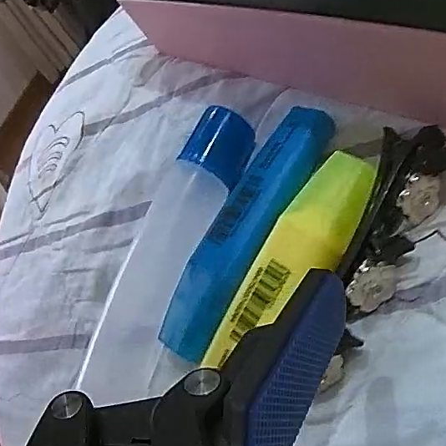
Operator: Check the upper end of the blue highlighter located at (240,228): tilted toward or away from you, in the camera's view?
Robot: Away.
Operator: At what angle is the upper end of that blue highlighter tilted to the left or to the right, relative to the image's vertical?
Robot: Right by 31°.
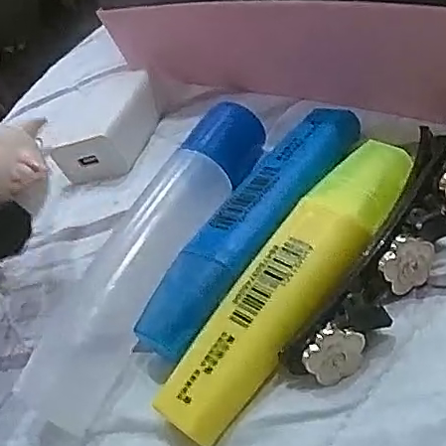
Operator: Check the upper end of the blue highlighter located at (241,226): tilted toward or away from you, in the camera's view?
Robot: Away.
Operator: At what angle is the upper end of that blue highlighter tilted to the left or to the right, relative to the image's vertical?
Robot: Right by 40°.
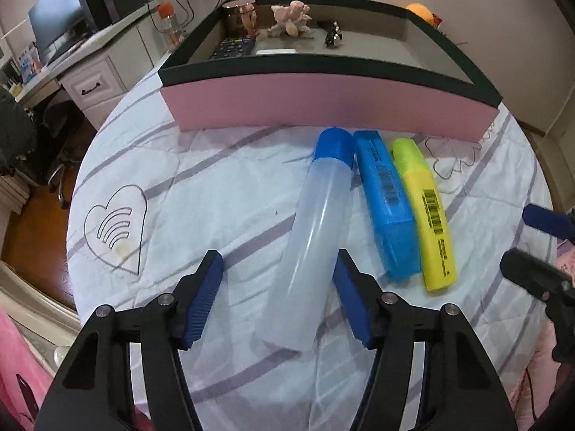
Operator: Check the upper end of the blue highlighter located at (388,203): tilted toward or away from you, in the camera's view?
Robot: Away.
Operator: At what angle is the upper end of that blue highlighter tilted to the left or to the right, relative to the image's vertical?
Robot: Left by 17°.
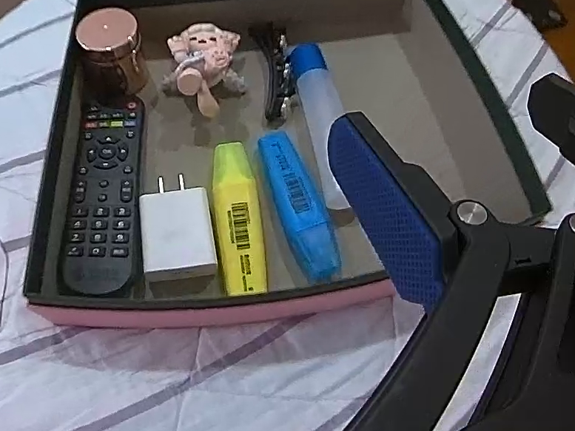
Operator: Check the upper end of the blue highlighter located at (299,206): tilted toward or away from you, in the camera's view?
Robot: Away.
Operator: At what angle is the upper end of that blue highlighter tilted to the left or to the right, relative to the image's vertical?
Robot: Left by 21°.
